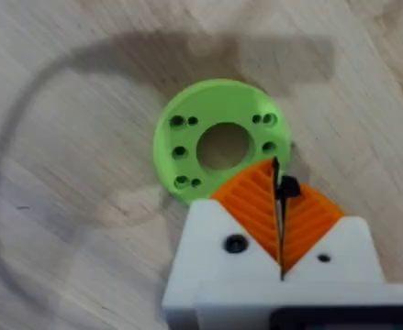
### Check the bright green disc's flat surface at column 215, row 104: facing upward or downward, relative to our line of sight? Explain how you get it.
Normal (right, down, forward): x=0.09, y=0.31, z=-0.95
Result: Down

